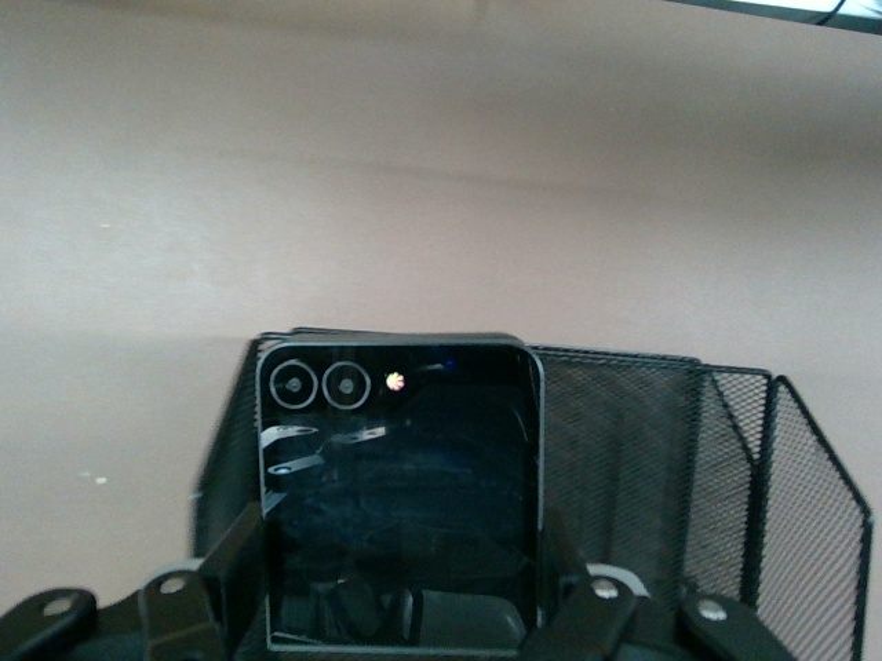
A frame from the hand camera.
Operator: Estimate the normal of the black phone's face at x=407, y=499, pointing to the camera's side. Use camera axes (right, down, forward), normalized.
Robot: (-0.02, 0.05, -1.00)
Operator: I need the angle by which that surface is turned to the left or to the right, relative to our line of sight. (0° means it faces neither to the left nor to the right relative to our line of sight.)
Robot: 5° left
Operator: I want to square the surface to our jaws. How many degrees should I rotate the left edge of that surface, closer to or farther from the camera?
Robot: turn it 1° closer to the camera
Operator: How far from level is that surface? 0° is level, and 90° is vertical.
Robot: 7°
